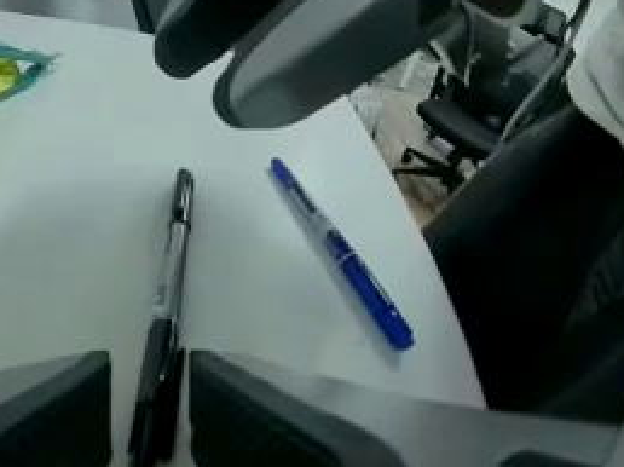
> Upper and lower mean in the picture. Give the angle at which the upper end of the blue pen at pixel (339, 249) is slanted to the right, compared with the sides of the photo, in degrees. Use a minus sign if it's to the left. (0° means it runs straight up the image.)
-36
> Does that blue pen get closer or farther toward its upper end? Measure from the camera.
Farther.
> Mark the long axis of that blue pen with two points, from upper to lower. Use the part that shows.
(272, 160) and (407, 348)
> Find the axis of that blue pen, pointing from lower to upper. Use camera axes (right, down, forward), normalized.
[-0.46, -0.66, 0.59]
